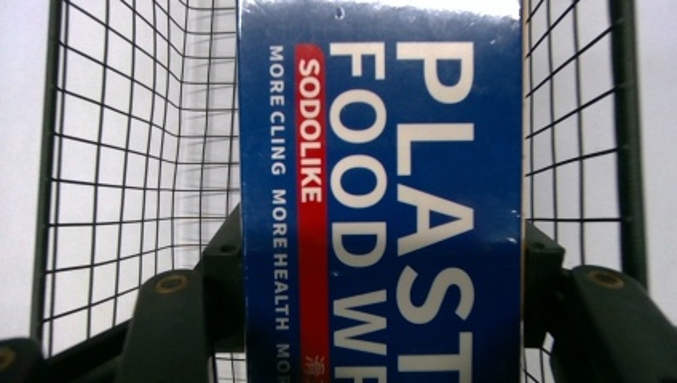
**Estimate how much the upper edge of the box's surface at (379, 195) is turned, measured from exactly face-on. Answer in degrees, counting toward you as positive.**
6

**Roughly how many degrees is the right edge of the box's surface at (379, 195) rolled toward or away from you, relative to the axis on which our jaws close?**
1° toward

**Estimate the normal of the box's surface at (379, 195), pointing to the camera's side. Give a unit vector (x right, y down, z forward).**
x=-0.02, y=0.09, z=-1.00

